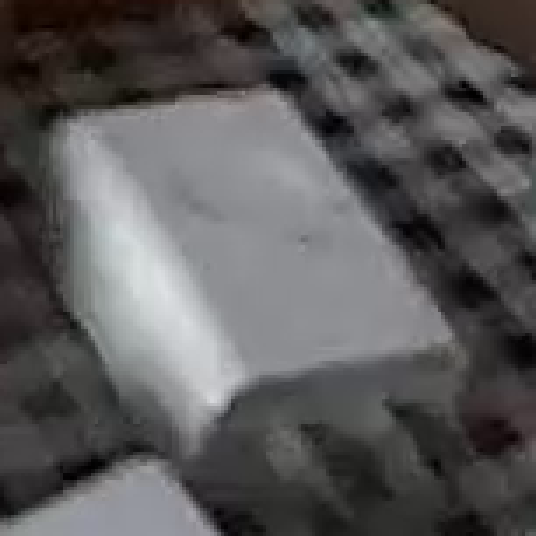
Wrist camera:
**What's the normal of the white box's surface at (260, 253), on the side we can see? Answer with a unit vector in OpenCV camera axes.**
(0.24, -0.75, -0.62)

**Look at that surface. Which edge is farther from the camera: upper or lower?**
Upper.

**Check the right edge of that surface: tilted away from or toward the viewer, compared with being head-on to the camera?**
Away.

